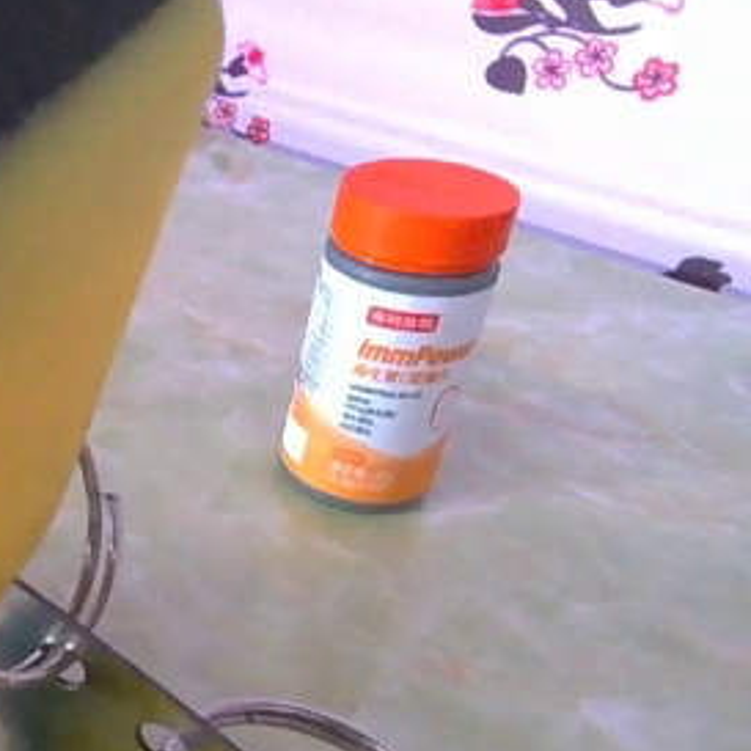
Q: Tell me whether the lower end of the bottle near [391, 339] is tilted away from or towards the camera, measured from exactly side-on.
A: Away from the camera
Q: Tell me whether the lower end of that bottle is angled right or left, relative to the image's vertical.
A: Left
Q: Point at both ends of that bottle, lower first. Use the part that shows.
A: [345, 506] and [438, 162]
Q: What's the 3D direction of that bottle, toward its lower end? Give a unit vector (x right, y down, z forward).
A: [-0.20, 0.87, 0.45]
